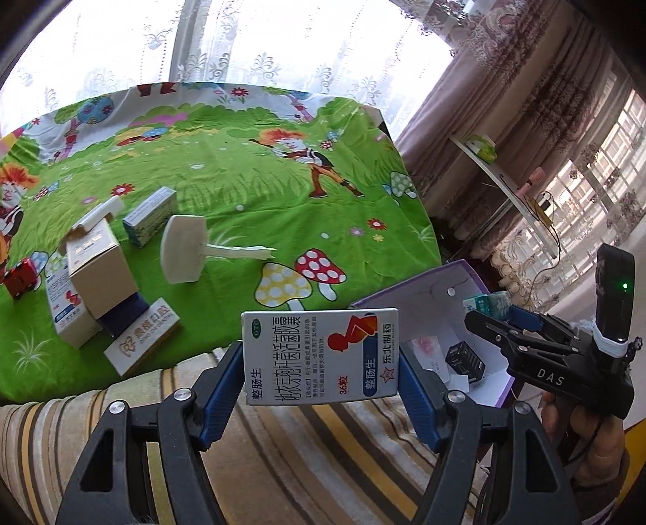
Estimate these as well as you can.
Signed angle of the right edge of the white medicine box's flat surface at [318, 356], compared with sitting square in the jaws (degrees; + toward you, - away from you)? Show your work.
Normal (right, down, forward): x=0.16, y=-0.27, z=-0.95
Line between the fingertips: x=1.00, y=0.01, z=0.03
Result: -7

